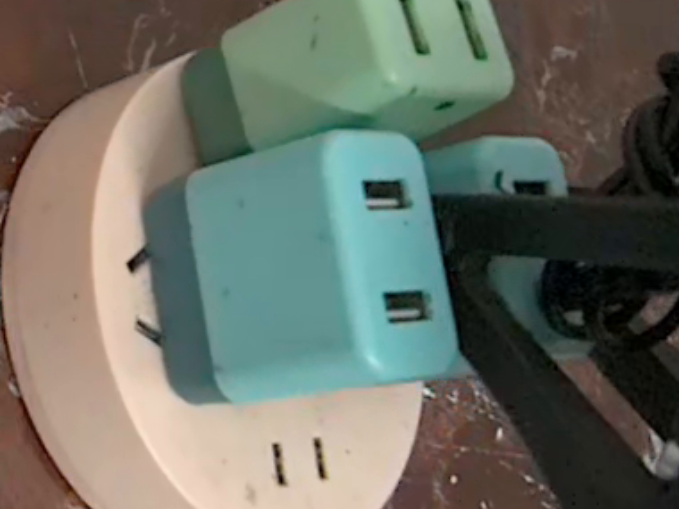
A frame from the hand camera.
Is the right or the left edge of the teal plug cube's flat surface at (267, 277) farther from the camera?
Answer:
the left edge
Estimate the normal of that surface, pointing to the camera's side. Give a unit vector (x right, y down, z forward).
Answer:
(-0.49, 0.04, -0.87)
